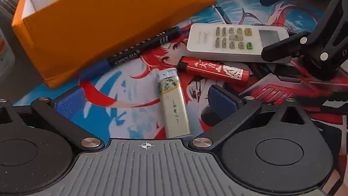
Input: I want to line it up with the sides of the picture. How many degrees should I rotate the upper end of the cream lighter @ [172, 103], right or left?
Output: turn it 11° right
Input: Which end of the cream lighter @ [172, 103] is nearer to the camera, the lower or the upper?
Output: the lower end
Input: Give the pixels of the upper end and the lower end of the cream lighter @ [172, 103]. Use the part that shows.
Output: [165, 69] and [178, 137]
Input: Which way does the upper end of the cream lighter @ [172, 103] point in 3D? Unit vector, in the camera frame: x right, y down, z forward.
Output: x=-0.17, y=-0.82, z=0.55
